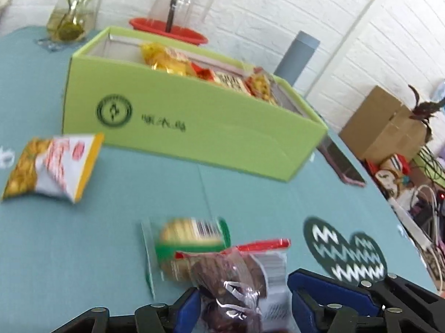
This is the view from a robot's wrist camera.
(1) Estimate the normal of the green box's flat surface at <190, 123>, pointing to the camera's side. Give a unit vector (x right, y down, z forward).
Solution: [0.17, 0.63, -0.76]
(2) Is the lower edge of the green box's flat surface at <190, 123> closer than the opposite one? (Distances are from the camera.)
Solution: No.
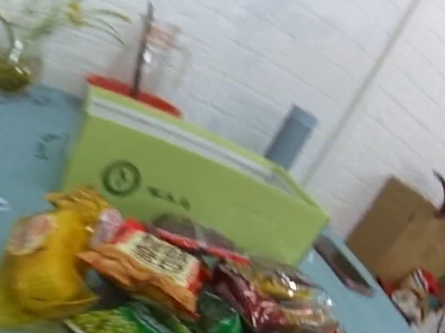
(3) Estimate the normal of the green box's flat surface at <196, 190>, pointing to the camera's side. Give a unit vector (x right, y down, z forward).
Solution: [0.26, 0.34, -0.90]
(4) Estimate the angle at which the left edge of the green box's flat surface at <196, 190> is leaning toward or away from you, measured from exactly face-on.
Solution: 13 degrees toward.
